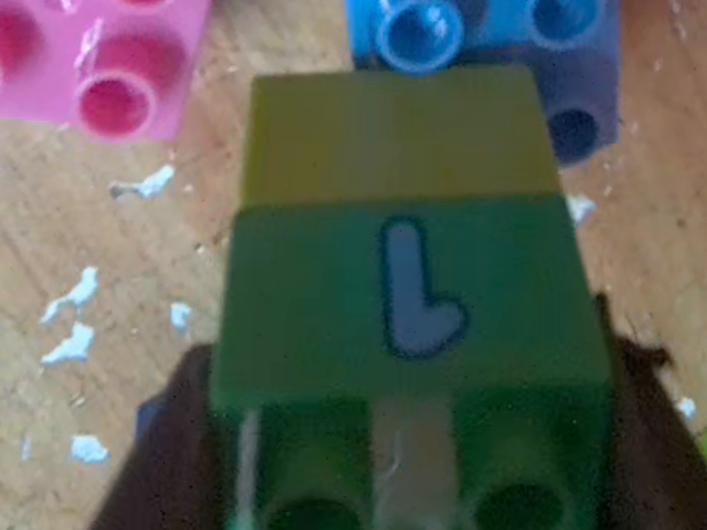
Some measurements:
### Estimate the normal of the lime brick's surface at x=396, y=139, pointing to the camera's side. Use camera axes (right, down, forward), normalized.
x=-0.05, y=-0.69, z=-0.72

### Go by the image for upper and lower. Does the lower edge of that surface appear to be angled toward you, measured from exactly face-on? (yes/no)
Yes

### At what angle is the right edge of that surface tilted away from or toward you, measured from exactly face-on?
Toward me by 3°

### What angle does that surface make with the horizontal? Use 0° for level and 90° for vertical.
90°

